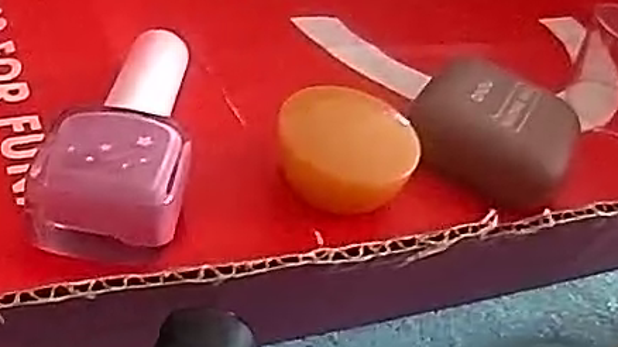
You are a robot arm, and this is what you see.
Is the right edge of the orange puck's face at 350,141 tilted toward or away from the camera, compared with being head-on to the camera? Away.
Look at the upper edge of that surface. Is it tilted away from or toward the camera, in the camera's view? Away.
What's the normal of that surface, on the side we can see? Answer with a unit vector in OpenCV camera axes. x=0.26, y=-0.68, z=-0.69
